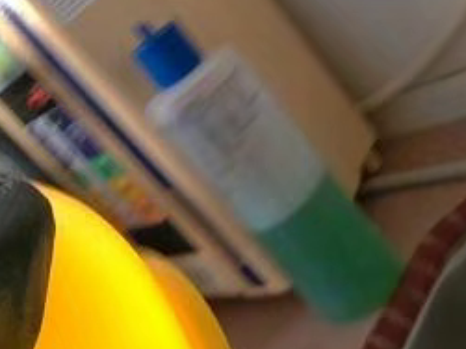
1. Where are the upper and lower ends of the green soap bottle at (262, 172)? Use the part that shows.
(146, 38) and (379, 307)
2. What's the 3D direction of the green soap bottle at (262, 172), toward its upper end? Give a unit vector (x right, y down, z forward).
[-0.64, -0.72, -0.27]
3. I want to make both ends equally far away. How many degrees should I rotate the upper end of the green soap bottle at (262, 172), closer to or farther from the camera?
Turn it 18° farther from the camera.
